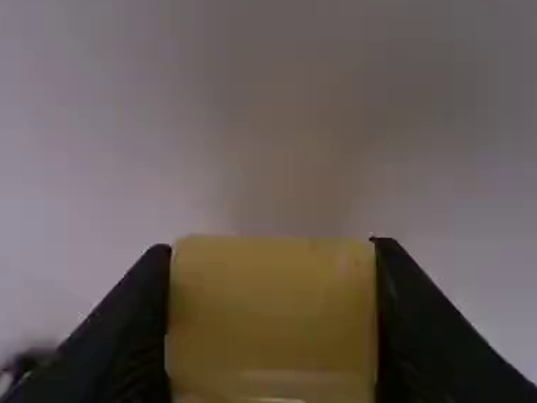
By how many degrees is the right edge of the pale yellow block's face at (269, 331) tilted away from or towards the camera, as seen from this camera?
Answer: 5° towards the camera
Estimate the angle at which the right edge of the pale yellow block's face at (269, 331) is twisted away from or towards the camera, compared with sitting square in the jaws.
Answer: 4° towards the camera
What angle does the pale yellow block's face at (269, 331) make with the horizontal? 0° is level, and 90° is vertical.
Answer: 44°
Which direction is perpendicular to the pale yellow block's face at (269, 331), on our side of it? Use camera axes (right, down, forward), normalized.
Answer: [-0.09, 0.00, -1.00]
